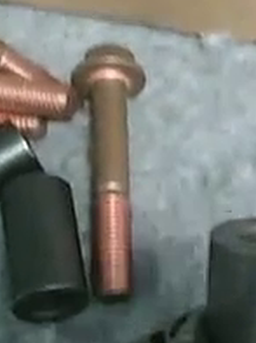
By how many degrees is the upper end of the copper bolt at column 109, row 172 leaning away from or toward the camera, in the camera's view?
away by 31°

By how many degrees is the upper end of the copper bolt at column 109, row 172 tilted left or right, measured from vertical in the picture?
left by 1°

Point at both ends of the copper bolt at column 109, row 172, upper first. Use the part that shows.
column 106, row 45 and column 112, row 299

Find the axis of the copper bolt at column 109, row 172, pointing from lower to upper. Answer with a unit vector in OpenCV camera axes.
(-0.03, -0.86, 0.51)

